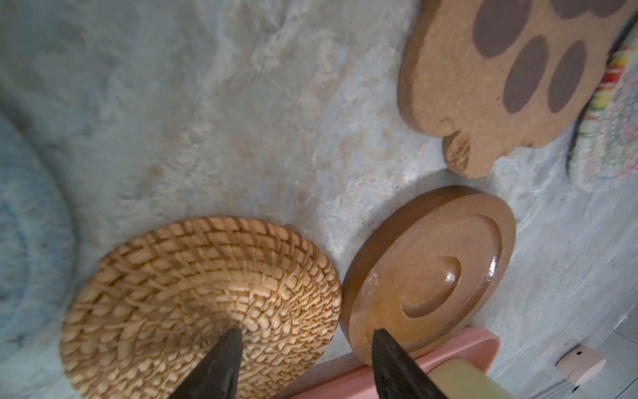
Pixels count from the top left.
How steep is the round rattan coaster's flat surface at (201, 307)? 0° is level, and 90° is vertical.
1°.
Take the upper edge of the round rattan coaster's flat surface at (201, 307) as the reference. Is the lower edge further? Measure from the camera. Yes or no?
Yes.
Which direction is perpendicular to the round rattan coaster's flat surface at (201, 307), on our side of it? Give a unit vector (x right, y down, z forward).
x=0.35, y=0.39, z=-0.85
